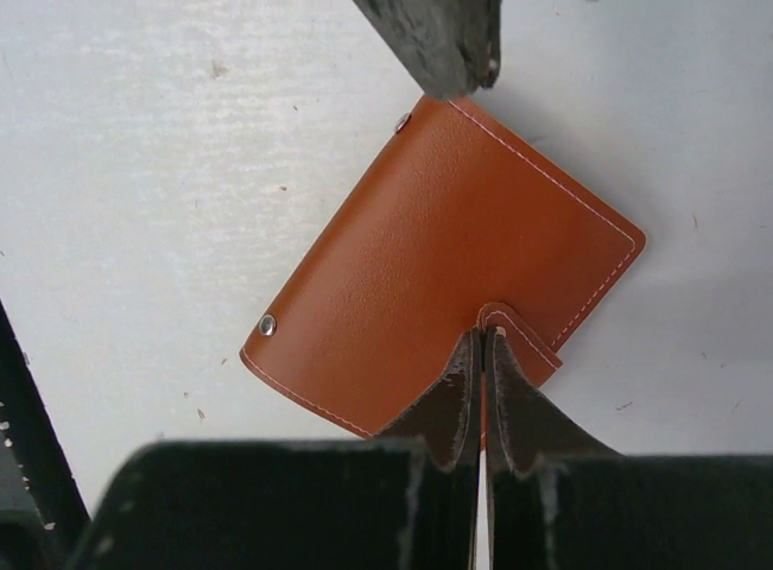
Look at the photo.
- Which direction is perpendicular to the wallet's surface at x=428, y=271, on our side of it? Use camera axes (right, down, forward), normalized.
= x=-0.14, y=0.31, z=-0.94
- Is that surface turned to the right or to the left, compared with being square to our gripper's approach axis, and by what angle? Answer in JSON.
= {"direction": "right", "degrees": 3}
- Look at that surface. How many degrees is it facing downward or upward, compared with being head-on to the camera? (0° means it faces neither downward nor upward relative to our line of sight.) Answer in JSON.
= {"direction": "down", "degrees": 17}
